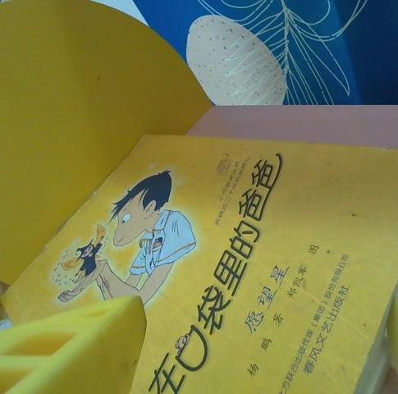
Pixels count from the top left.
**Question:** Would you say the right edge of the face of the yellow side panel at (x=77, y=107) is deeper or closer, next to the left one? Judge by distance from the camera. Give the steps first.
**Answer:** Normal (right, down, forward): [0.59, 0.17, -0.79]
Result: Deeper.

